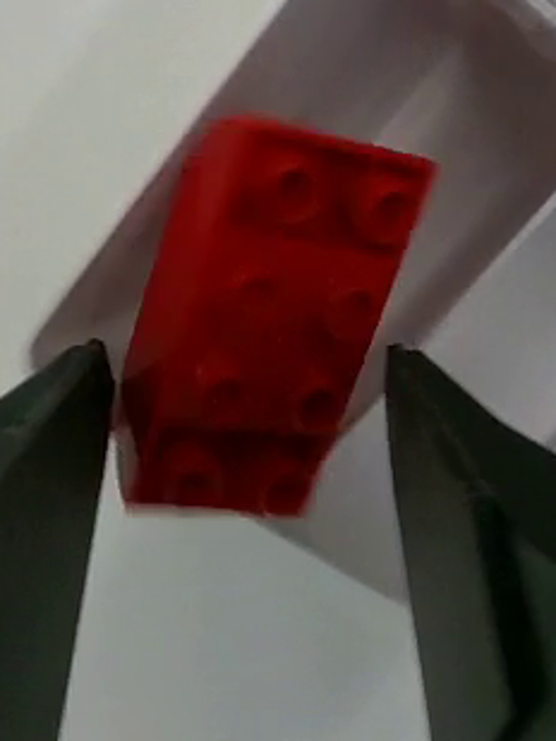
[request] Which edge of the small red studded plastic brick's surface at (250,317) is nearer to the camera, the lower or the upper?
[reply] The upper edge
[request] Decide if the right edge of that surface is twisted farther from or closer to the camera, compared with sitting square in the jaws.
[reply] Farther from the camera
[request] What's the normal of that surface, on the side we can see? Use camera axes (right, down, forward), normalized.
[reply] (0.15, 0.39, -0.91)
